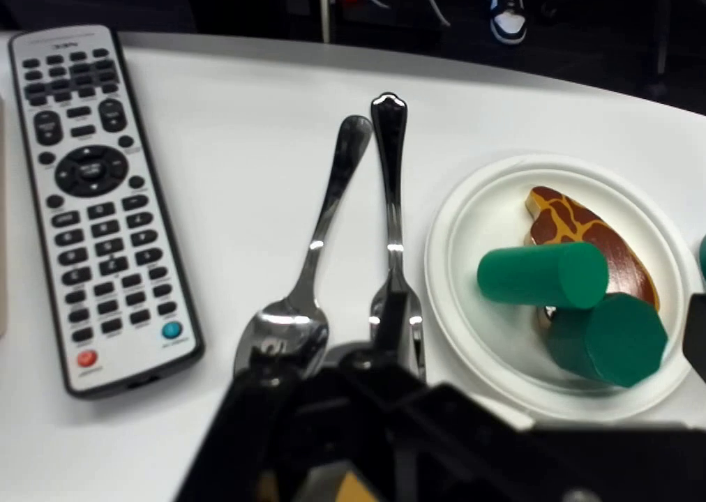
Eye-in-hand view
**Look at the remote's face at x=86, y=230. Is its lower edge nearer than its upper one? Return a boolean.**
true

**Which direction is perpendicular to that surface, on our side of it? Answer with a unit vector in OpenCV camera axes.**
x=0.01, y=-0.47, z=-0.88

